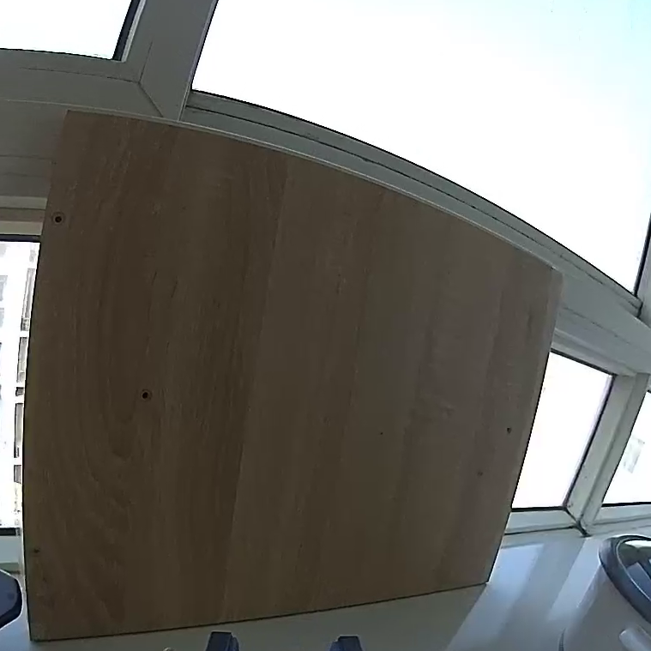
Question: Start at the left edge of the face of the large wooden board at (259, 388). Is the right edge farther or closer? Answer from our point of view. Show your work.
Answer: Normal (right, down, forward): [0.53, 0.07, -0.85]
Result: Farther.

